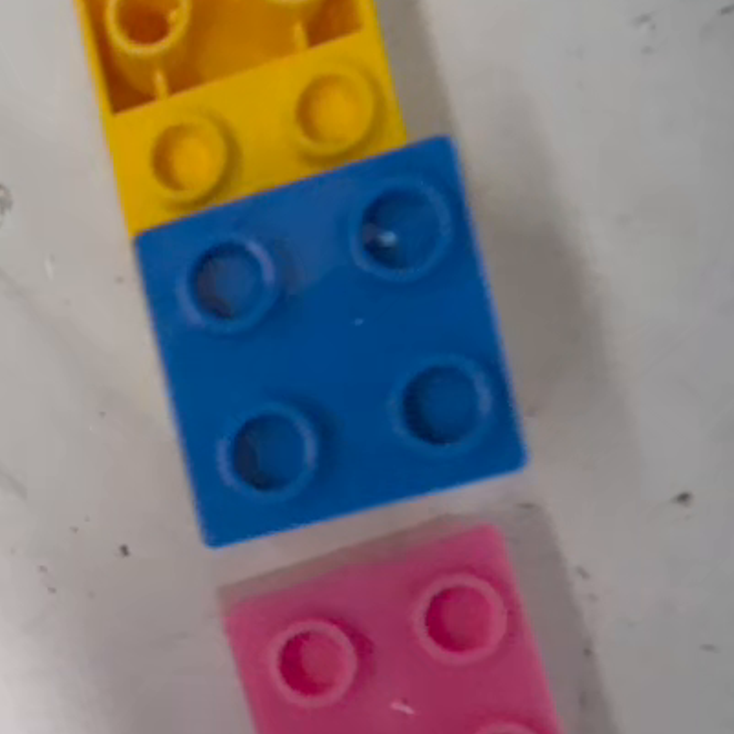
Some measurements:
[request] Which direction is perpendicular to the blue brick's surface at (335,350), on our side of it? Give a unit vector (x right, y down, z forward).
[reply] [0.15, -0.07, -0.99]
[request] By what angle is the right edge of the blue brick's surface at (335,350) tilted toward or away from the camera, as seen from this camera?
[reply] 7 degrees away from the camera
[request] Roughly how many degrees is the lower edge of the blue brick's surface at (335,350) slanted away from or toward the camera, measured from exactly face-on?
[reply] 5 degrees toward the camera
